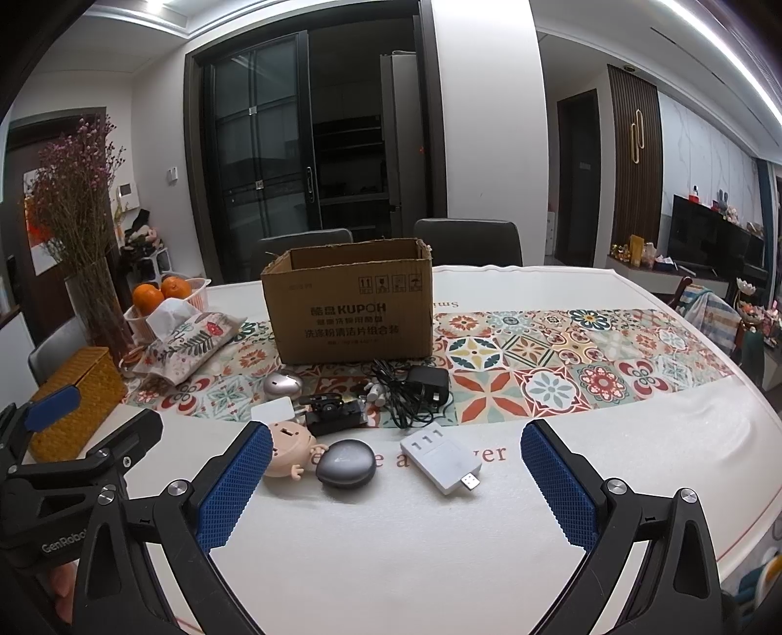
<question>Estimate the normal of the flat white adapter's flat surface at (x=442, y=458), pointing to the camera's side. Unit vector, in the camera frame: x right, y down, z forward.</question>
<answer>x=-0.08, y=-0.89, z=-0.44</answer>
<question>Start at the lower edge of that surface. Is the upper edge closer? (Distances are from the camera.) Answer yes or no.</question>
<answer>No.</answer>
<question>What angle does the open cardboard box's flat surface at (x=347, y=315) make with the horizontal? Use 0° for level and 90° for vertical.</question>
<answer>90°.</answer>
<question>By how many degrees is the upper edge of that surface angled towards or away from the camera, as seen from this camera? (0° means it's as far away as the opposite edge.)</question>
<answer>Towards the camera by 27°.</answer>
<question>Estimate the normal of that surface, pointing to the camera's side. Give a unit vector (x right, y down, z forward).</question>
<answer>x=0.02, y=0.45, z=-0.89</answer>
